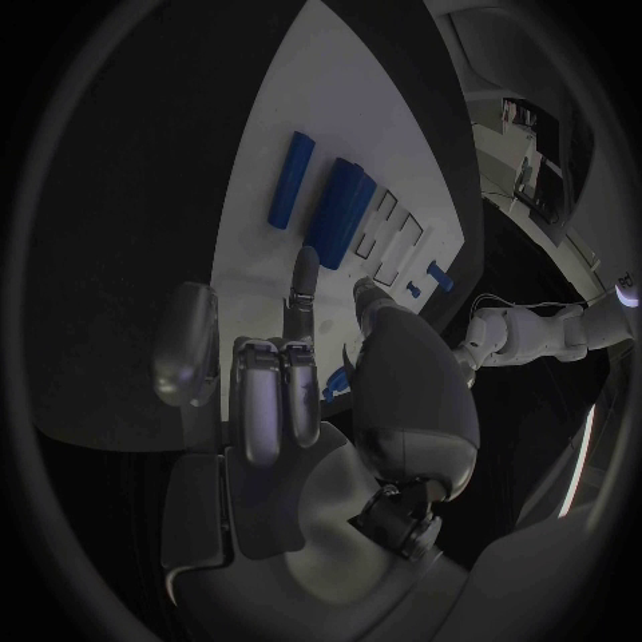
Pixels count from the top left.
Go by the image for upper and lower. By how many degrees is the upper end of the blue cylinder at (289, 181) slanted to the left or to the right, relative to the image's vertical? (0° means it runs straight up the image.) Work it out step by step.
Ends: upper (304, 135); lower (276, 227)
Result: to the right by 17°
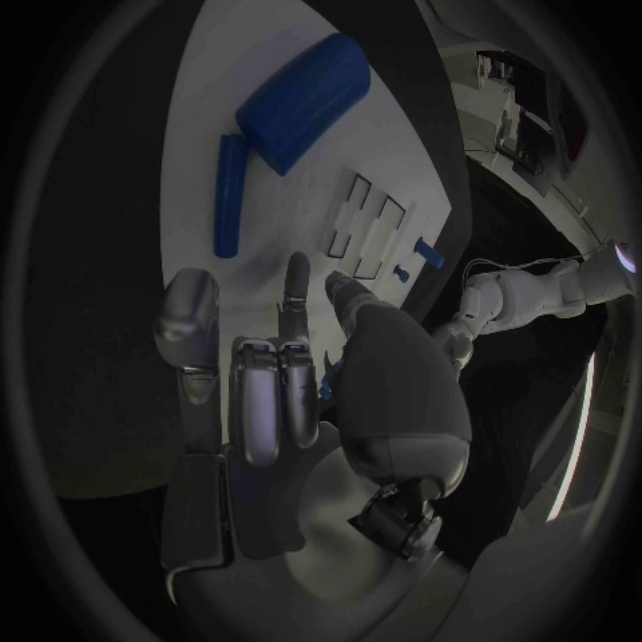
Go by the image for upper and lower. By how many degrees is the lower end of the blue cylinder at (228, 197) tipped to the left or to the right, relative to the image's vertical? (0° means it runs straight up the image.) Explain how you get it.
Ends: lower (225, 257); upper (235, 135)
Result: to the left by 5°
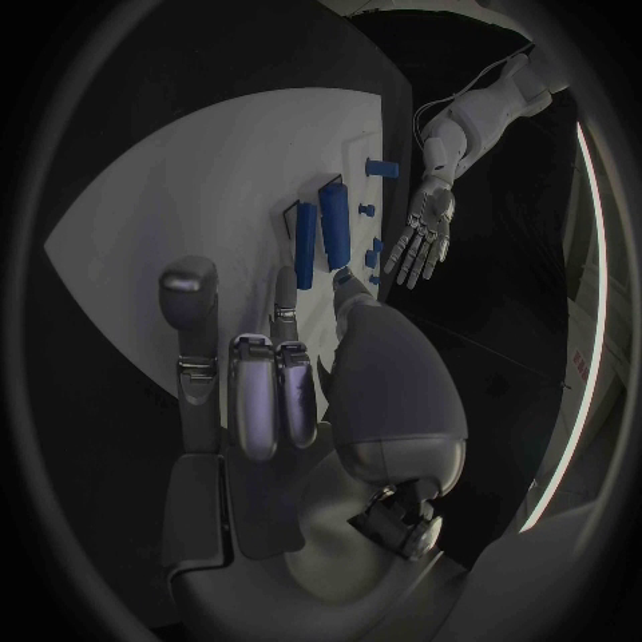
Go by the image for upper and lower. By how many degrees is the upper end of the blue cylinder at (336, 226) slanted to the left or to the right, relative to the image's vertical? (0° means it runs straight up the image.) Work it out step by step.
Ends: upper (332, 183); lower (340, 268)
Result: to the left by 5°
